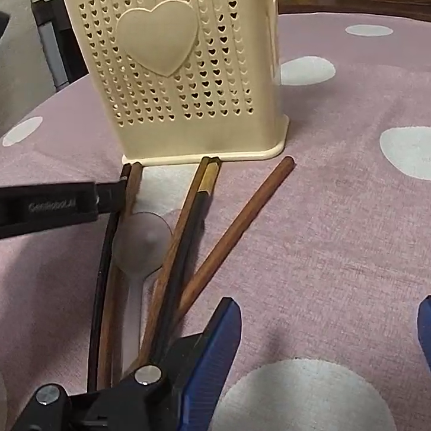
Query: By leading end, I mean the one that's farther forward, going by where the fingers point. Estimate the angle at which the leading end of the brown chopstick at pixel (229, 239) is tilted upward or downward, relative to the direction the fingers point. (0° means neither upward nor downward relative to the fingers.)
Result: Up by 29°.
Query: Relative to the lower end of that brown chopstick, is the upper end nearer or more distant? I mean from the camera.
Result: More distant.
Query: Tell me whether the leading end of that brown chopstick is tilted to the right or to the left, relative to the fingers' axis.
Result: Right.
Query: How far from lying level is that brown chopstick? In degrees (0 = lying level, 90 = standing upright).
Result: 0°.
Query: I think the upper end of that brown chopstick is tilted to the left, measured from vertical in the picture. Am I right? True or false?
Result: False.
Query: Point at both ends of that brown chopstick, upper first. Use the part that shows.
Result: (291, 157) and (171, 322)
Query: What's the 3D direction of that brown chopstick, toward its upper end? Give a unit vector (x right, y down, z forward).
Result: (0.54, -0.66, 0.52)
